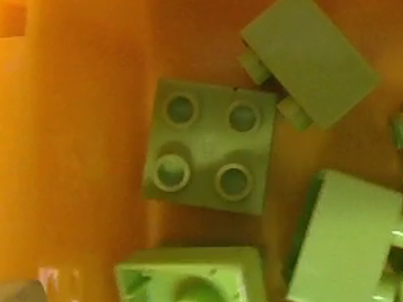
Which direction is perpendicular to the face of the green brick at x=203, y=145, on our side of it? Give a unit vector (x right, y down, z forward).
(-0.19, 0.05, -0.98)
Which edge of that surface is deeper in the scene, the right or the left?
The left edge.
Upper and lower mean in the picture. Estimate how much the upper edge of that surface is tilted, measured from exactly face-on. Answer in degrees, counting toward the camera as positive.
2
